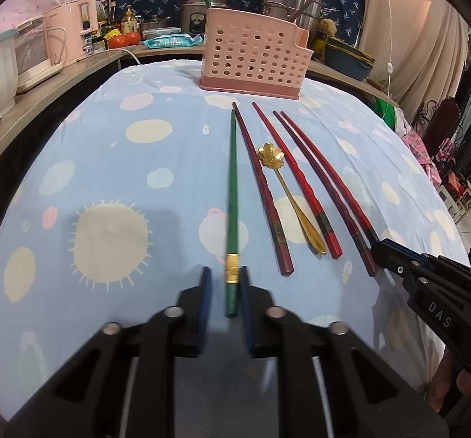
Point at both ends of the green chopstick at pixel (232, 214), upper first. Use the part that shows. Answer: (233, 110) and (231, 317)
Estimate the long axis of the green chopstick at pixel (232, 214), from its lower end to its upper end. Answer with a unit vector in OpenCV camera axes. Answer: [0.00, -0.82, 0.57]
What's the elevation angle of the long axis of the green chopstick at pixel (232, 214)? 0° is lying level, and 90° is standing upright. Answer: 0°
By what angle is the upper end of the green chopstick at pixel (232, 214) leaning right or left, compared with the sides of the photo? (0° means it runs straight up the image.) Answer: right by 1°
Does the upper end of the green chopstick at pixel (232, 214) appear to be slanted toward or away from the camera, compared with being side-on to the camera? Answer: away
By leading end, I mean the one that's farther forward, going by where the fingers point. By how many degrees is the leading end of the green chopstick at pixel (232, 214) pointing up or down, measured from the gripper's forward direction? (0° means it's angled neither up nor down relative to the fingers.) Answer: up by 40°
